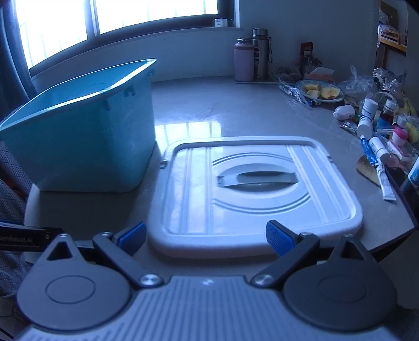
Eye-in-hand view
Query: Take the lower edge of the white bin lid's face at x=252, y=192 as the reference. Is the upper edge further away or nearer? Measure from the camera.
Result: further away
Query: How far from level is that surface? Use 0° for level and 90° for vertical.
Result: 0 deg
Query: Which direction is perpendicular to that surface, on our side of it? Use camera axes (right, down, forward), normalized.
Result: [-0.04, -0.75, -0.66]
